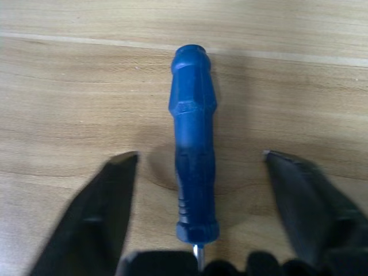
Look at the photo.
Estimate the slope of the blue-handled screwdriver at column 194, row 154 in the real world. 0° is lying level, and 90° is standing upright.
4 degrees
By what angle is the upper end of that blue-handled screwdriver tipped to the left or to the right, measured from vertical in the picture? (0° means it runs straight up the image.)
2 degrees left
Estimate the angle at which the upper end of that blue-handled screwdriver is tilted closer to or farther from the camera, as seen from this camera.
7 degrees farther
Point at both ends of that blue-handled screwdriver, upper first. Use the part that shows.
column 189, row 44 and column 199, row 270
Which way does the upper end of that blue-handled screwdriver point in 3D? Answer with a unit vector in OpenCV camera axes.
x=-0.03, y=-0.98, z=0.17
